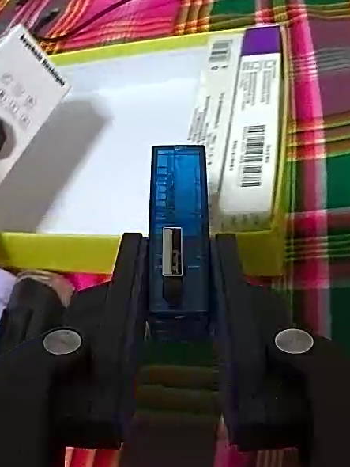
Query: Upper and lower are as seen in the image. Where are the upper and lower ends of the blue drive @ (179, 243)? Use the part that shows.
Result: (184, 145) and (173, 339)
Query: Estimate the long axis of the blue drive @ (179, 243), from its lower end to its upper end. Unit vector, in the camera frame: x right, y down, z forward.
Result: [0.05, -0.81, 0.59]
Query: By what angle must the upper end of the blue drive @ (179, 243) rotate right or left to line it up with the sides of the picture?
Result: turn it 3° left
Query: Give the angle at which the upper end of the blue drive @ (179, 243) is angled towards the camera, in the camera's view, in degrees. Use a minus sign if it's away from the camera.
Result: -37
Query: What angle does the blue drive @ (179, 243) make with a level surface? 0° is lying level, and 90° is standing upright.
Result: 0°
